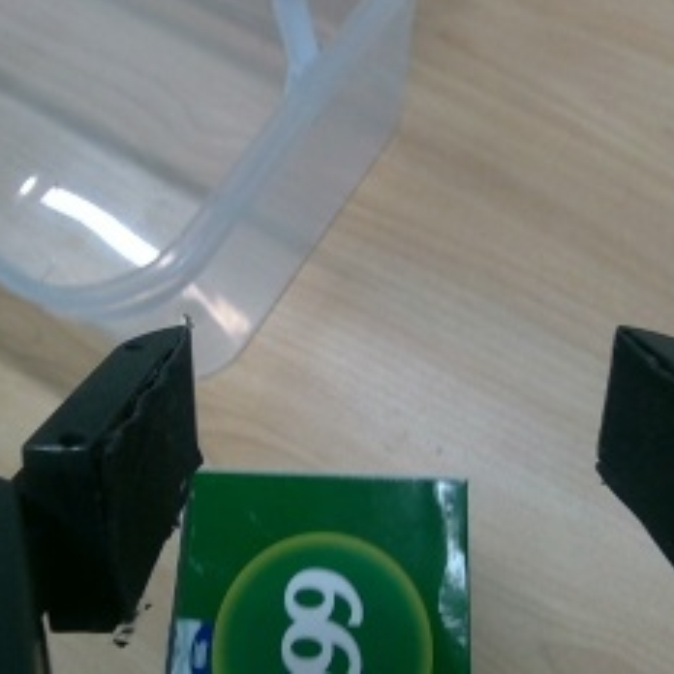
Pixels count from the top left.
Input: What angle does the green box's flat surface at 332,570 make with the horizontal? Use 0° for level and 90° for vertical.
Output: 3°.
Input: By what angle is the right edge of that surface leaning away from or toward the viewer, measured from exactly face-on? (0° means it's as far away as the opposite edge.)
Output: Toward by 3°.
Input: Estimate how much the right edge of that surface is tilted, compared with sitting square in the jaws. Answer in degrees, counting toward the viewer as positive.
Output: 2
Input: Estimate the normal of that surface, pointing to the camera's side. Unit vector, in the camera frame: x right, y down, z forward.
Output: (-0.04, -0.26, -0.96)
